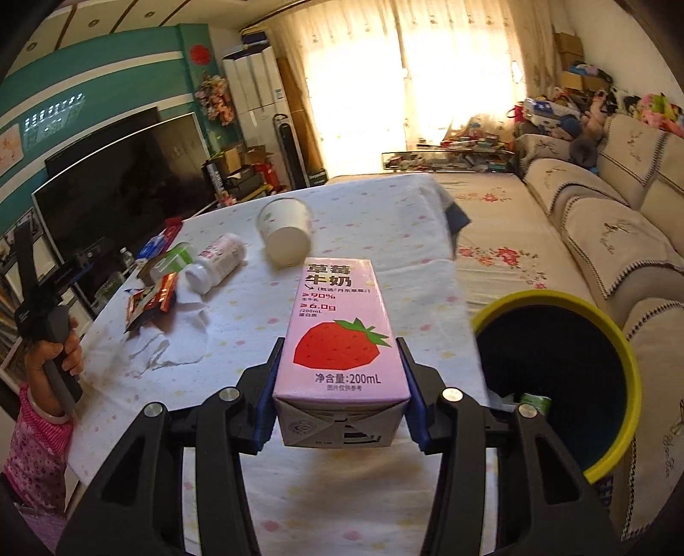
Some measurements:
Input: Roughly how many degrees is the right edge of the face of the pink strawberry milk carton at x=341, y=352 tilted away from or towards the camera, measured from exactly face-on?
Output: 4 deg away
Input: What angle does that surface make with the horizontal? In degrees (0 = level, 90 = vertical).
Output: 16 deg
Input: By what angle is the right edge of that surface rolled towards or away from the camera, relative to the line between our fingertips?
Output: 2 deg away
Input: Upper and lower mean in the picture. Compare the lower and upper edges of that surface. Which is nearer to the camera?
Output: lower
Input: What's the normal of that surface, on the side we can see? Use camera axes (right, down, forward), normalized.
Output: [0.05, -0.86, -0.51]
